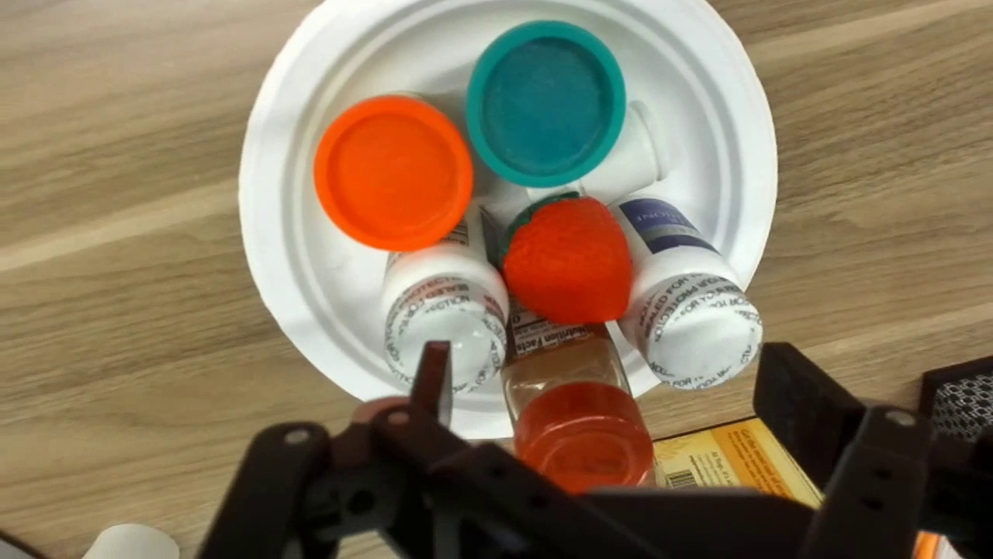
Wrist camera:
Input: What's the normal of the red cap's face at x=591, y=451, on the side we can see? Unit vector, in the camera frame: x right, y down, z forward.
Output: x=0.05, y=0.33, z=-0.94
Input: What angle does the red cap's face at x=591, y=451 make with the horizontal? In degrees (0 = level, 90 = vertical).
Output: 9 degrees
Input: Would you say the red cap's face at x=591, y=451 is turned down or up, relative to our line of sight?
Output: down
